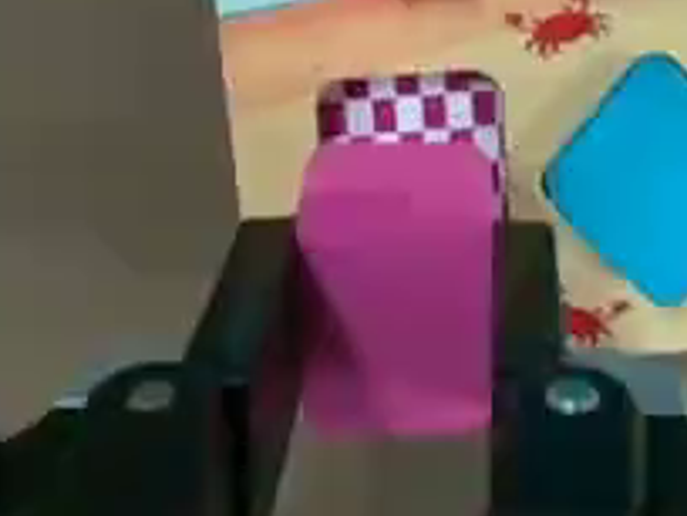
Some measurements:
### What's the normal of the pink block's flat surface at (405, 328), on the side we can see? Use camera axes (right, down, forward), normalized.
(-0.01, 0.49, -0.87)

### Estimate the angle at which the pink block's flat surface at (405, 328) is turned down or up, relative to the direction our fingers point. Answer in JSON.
{"direction": "down", "degrees": 6}

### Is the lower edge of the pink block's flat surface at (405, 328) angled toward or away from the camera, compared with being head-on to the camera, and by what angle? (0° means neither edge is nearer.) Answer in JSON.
{"direction": "away", "degrees": 32}

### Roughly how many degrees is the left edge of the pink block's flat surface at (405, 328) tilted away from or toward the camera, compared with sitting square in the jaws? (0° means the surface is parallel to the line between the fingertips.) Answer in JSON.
{"direction": "toward", "degrees": 5}

